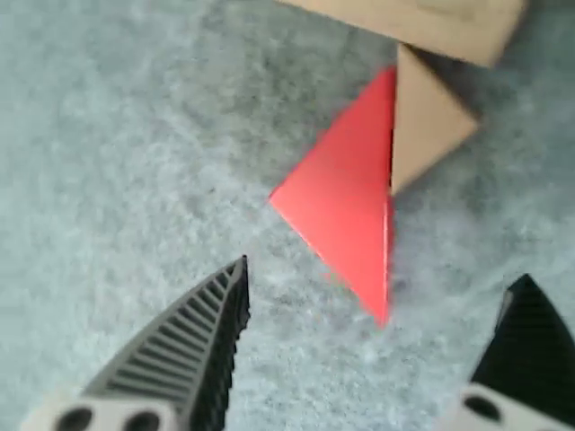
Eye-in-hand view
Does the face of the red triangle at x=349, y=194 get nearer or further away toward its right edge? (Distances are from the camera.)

nearer

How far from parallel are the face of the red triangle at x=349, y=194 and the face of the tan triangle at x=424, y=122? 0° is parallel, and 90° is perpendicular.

1 degree

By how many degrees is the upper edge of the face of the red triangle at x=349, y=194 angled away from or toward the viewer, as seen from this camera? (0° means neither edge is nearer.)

toward the viewer by 18 degrees

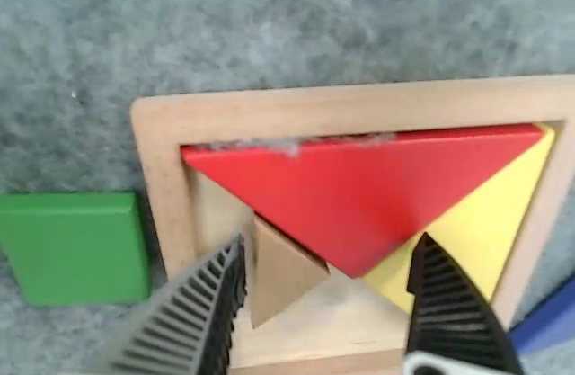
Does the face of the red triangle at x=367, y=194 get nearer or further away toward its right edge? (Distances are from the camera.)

further away

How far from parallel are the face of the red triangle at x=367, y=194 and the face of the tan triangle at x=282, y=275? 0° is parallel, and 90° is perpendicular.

2 degrees

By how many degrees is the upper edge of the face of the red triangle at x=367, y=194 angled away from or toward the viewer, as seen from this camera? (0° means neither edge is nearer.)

toward the viewer by 31 degrees

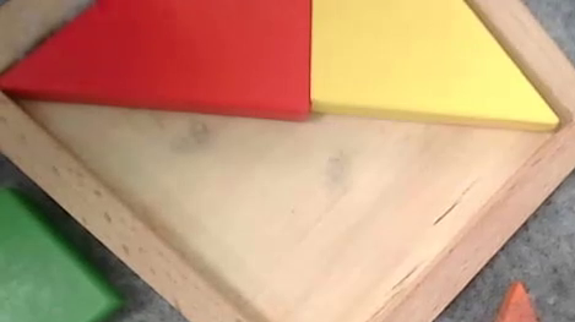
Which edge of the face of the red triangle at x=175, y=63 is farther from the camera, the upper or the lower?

the upper edge

